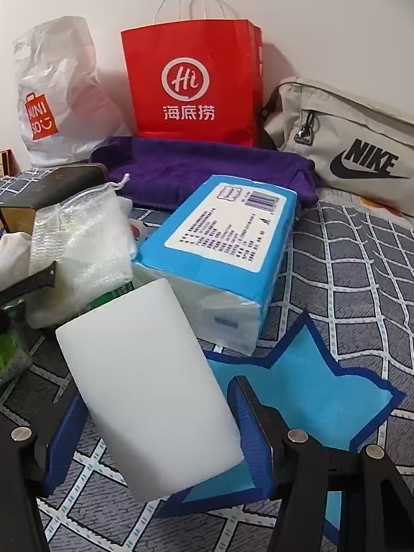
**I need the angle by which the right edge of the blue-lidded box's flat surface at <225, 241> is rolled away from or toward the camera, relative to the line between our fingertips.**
Toward by 6°

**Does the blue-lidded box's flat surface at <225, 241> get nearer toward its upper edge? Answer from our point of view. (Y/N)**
N

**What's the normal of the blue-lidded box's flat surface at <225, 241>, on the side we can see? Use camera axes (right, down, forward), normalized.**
x=0.03, y=-0.72, z=-0.69

